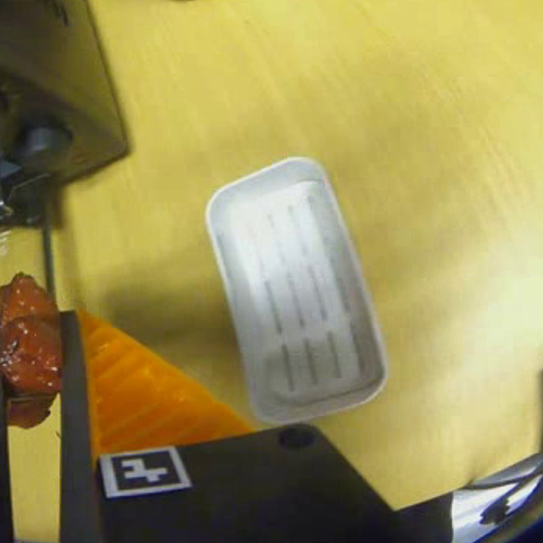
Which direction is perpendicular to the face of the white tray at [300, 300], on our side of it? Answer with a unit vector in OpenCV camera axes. [-0.24, -0.11, -0.96]
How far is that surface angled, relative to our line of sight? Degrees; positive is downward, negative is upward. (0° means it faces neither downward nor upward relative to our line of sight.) -3
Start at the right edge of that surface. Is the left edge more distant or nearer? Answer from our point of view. More distant
